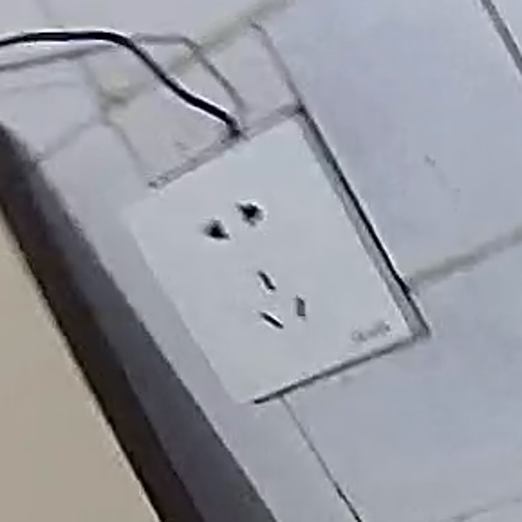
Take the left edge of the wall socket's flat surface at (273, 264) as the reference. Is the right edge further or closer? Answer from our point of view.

closer

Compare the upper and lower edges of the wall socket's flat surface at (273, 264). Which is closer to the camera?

the upper edge

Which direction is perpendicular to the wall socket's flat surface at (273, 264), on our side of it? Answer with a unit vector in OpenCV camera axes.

[-0.45, 0.38, -0.81]

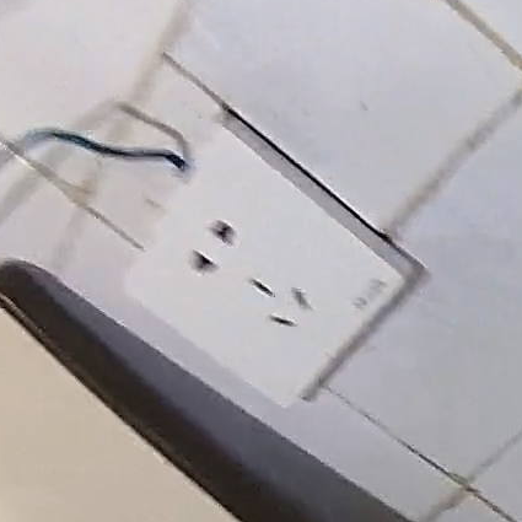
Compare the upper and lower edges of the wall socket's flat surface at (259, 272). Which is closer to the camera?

the upper edge

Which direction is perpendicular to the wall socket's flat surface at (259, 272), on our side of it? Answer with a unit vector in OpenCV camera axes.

[-0.42, 0.50, -0.76]

